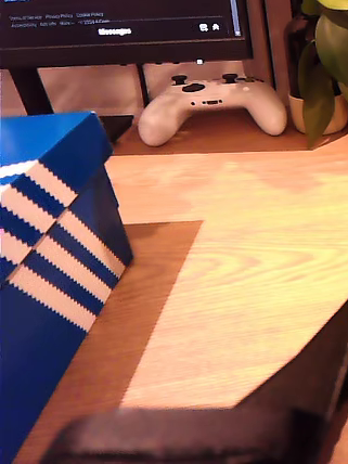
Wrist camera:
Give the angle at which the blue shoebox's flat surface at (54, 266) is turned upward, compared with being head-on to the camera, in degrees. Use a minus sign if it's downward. -5
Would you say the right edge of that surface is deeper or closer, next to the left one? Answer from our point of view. deeper
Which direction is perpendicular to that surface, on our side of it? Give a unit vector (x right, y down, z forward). (0.95, 0.02, -0.32)
